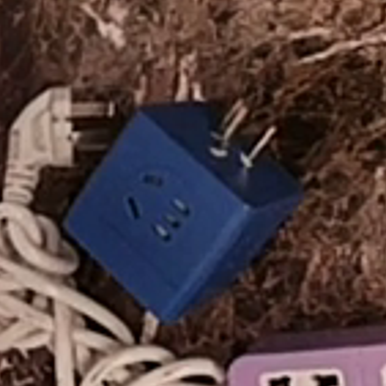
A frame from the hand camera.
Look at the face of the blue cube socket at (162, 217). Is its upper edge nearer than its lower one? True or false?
true
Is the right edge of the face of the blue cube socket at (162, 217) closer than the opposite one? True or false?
true
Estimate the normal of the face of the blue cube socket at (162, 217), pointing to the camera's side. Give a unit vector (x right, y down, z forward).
(-0.43, 0.14, -0.89)
